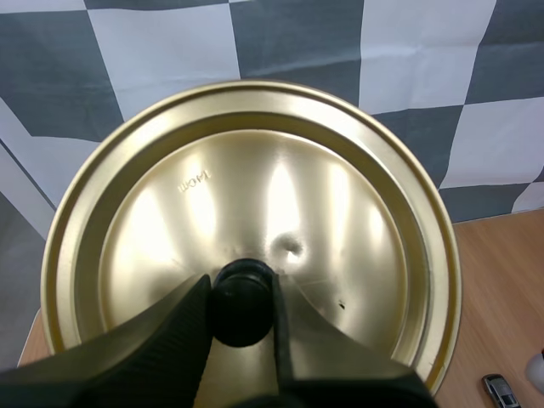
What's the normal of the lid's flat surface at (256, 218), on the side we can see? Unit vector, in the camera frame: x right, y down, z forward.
[-0.02, -0.07, -1.00]
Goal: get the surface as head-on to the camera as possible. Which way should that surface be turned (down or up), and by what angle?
Turn it 2 degrees down
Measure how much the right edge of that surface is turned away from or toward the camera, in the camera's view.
4 degrees toward
